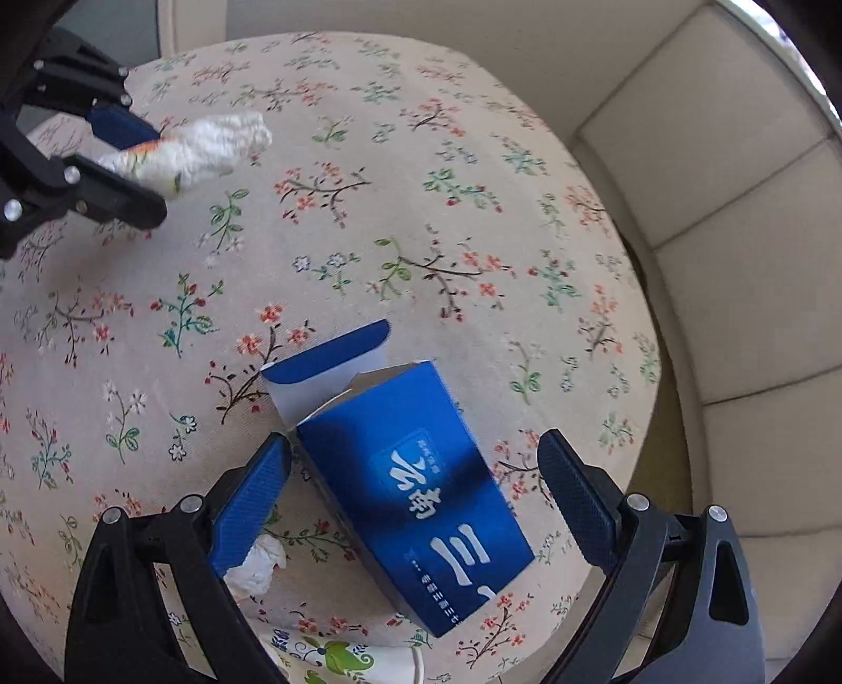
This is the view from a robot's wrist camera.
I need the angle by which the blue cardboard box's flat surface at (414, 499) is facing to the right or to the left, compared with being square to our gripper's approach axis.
right by 21 degrees

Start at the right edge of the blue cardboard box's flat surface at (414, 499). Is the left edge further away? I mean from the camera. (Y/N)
N

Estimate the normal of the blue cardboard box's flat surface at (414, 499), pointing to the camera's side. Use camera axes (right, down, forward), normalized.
[0.33, -0.27, -0.91]

